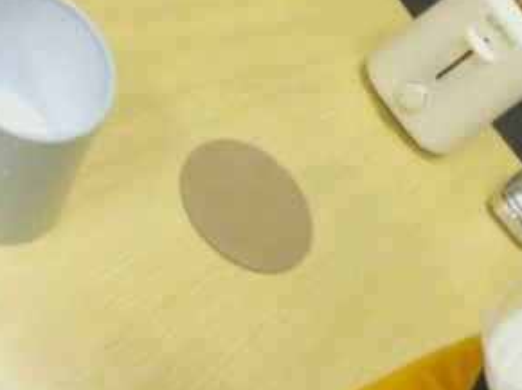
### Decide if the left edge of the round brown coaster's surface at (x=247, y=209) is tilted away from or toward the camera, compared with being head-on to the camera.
Toward

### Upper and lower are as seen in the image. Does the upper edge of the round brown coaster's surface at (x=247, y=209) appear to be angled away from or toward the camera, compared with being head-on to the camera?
Away

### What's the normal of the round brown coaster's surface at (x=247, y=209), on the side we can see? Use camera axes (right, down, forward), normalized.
x=0.55, y=-0.48, z=-0.68

